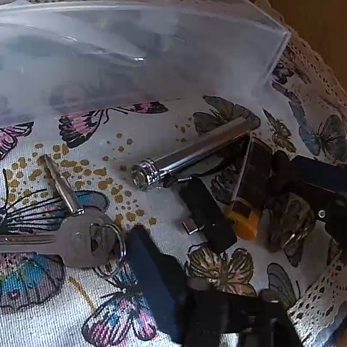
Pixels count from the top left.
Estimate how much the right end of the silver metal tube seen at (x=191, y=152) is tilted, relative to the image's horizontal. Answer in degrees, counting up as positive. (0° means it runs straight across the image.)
28
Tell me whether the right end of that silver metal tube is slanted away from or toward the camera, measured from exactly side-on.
away
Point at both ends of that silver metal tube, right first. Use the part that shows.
(x=248, y=121) and (x=133, y=182)
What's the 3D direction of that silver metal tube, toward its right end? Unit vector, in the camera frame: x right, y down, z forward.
x=0.70, y=-0.36, z=0.62
